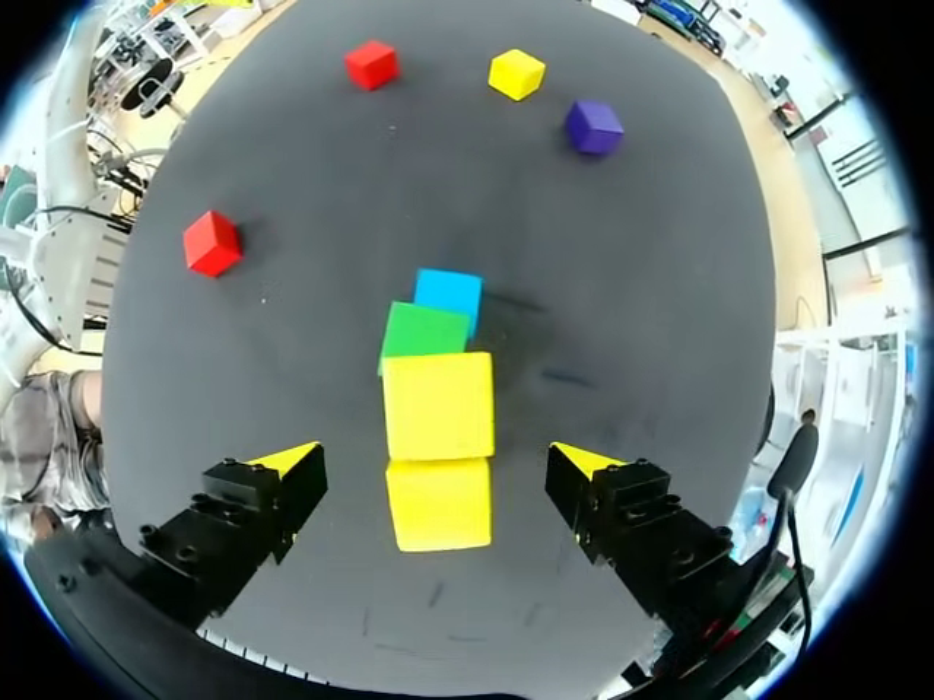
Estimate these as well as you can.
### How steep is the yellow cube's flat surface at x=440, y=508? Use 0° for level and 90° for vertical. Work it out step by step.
Normal (right, down, forward): (0.07, -0.01, -1.00)
Up: (0.07, -0.02, -1.00)
Result: 0°

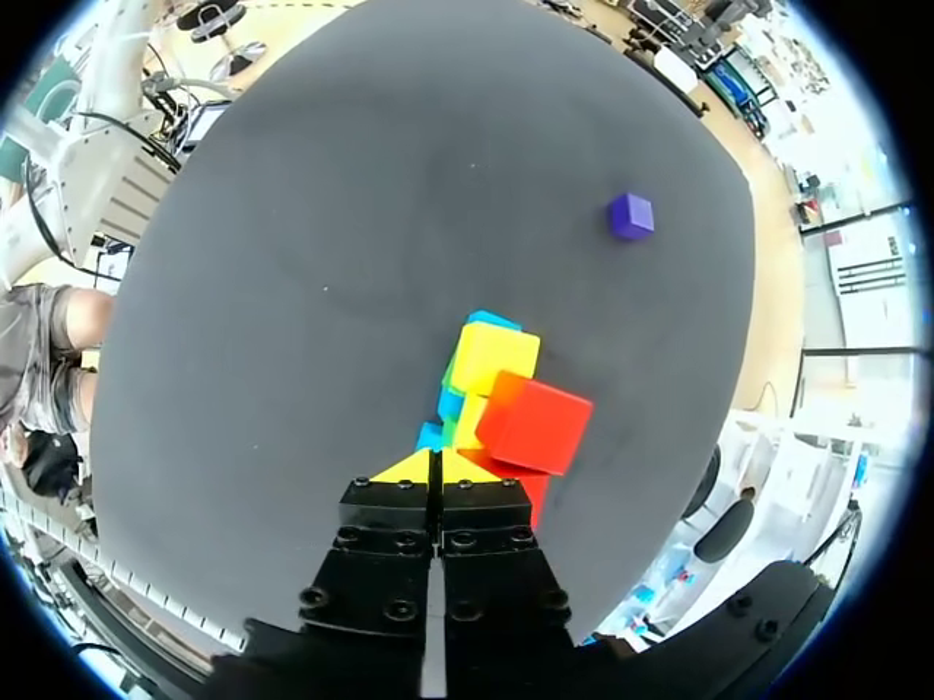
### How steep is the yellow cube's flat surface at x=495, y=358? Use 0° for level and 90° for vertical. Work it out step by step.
Normal (right, down, forward): (0.20, 0.03, -0.98)
Up: (0.17, 0.01, -0.98)
Result: 2°

